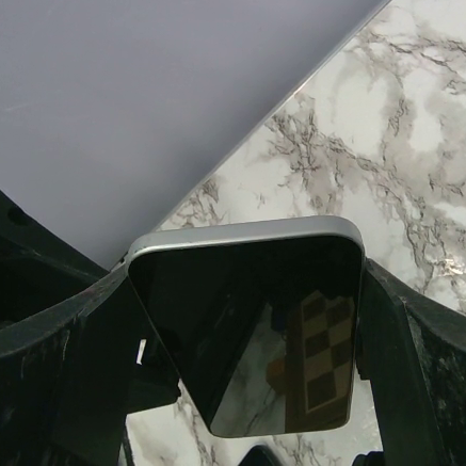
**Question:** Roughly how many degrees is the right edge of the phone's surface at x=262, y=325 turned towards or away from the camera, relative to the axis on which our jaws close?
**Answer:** away from the camera by 1 degree

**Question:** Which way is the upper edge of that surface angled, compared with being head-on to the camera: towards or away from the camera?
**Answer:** towards the camera

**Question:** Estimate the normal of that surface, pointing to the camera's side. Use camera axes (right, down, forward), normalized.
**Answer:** (-0.04, 0.66, -0.75)

